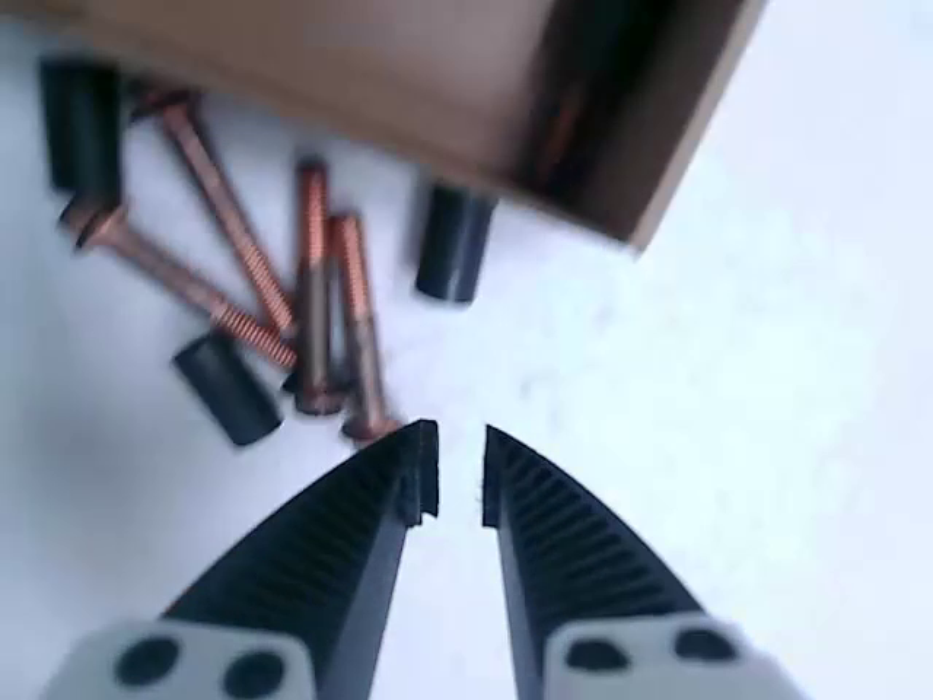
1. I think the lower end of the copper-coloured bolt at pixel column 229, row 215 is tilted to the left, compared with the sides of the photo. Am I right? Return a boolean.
false
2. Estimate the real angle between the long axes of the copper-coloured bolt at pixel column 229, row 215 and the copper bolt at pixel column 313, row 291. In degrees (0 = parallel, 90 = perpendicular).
26 degrees
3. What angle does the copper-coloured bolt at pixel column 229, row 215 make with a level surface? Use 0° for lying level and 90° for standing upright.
5 degrees
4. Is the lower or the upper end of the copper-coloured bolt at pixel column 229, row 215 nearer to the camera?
the upper end
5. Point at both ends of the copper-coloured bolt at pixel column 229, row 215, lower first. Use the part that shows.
column 292, row 332 and column 157, row 81
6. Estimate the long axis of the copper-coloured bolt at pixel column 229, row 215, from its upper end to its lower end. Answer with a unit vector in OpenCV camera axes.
[0.33, 0.83, 0.45]
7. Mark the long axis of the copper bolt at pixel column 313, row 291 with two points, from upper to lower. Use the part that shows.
column 314, row 162 and column 312, row 415
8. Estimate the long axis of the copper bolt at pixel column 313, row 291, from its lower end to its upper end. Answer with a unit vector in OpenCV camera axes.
[0.07, -0.96, -0.29]
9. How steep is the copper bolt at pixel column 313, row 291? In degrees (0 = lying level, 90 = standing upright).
7 degrees
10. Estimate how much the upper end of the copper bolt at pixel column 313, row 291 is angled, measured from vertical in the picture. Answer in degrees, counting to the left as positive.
0
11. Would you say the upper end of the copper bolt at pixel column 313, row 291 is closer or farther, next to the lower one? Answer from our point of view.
closer
